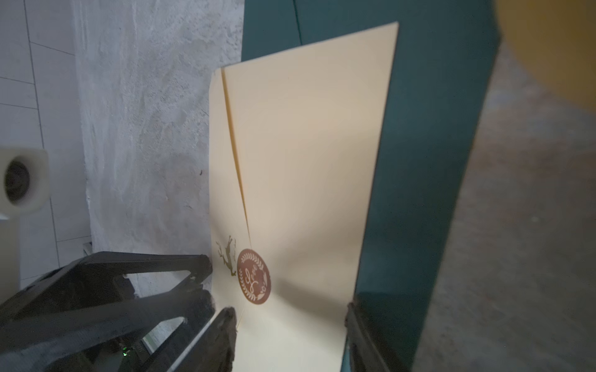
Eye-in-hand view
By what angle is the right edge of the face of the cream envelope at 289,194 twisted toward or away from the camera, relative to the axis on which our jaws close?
toward by 36°

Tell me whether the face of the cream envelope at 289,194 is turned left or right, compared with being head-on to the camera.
left

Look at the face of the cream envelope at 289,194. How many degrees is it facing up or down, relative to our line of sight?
down by 8°

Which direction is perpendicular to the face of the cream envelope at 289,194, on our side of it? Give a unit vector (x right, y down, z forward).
x=-0.56, y=0.08, z=-0.83

